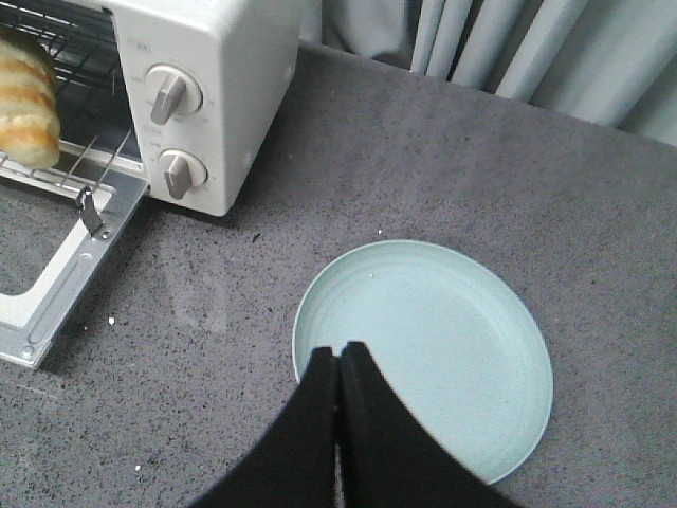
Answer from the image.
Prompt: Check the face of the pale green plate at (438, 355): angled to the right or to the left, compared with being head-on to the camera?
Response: right

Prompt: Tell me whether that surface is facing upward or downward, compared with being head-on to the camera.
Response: up

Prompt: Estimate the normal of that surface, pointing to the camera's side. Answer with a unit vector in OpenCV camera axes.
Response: [0.15, -0.52, -0.84]

